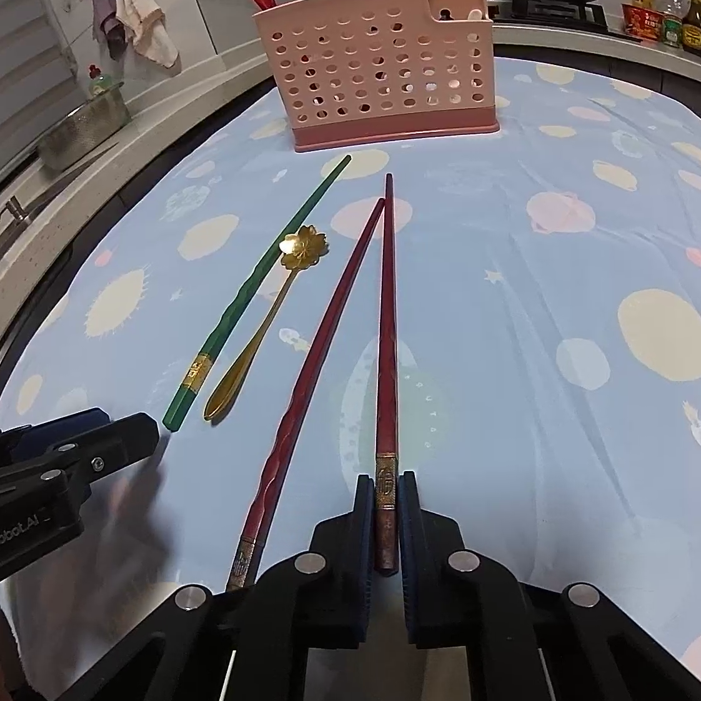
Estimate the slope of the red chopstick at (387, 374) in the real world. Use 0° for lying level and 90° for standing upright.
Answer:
1 degree
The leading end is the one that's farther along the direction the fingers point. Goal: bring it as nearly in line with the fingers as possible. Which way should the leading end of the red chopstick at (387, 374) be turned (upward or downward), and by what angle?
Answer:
Turn it down by 43 degrees
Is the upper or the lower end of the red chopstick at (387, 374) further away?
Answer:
Upper
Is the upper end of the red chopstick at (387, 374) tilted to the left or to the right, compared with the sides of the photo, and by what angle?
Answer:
Right by 1 degree
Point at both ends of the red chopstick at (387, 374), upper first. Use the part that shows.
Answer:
(389, 173) and (385, 575)
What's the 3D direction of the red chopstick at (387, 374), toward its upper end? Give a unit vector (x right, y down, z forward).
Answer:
[0.06, -0.79, 0.61]
